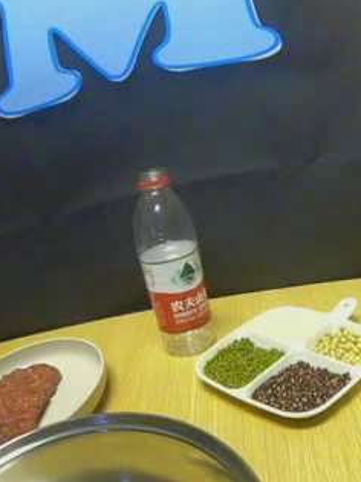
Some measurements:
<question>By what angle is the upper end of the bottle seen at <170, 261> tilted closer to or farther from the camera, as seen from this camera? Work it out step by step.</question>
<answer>Ends: upper <152, 169>; lower <191, 354>
Axis, lower to upper (right, down, forward): [-0.18, -0.97, -0.16]
Result: 12 degrees closer to the camera.</answer>
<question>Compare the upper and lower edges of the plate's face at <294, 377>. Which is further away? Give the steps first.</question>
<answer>Normal (right, down, forward): [-0.27, -0.91, -0.31]
Result: The upper edge.</answer>
